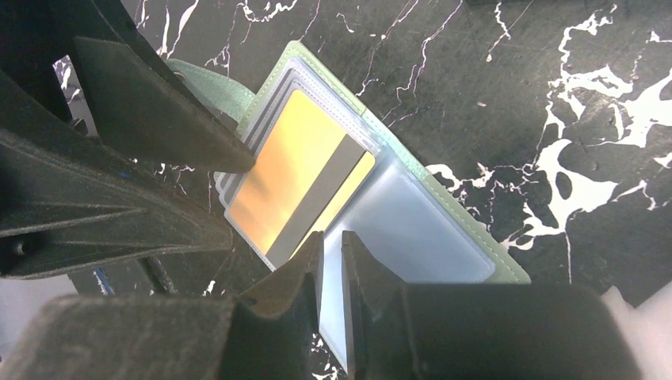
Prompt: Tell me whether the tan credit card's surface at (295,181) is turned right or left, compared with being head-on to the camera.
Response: Left.

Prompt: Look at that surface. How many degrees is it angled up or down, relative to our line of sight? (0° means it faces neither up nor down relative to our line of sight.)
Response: Down by 8 deg.

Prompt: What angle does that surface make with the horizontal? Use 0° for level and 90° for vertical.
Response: 1 deg.

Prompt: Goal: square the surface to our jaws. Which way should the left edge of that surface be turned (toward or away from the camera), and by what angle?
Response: Turn it toward the camera by 34 deg.

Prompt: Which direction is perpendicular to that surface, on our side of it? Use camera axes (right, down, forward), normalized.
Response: [-0.54, 0.13, -0.83]

